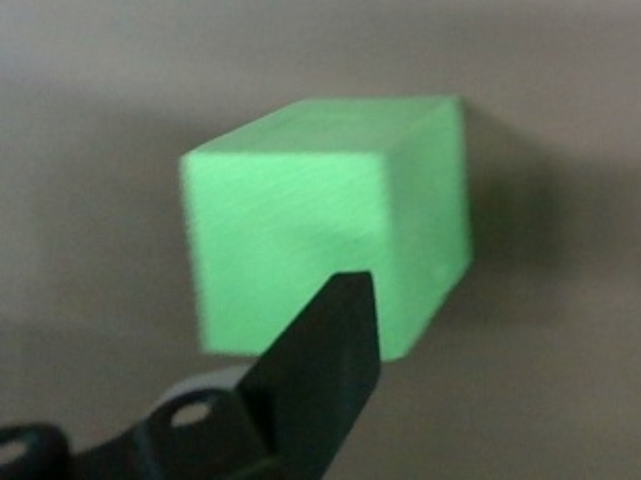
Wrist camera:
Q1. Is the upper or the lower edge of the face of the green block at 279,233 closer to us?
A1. upper

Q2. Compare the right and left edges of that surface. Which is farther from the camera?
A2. left

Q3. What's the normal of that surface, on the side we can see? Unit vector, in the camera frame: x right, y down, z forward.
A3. (-0.50, 0.33, -0.80)

